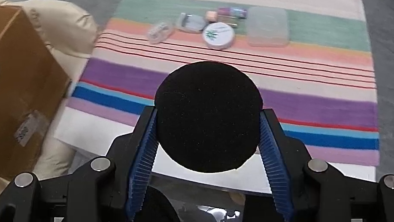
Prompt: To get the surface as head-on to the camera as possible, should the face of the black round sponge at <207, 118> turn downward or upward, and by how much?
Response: turn it 7° downward

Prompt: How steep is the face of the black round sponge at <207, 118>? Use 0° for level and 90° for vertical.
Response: 14°

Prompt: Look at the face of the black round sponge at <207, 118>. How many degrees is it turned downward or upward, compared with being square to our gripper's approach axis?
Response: 38° upward

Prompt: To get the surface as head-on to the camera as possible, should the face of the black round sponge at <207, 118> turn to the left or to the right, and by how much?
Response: turn it 2° to the right

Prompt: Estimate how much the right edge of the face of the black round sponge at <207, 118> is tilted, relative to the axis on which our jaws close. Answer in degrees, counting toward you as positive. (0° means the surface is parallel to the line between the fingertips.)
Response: 3

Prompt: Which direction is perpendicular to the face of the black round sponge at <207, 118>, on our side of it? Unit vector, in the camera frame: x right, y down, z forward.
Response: [-0.08, -0.16, -0.98]

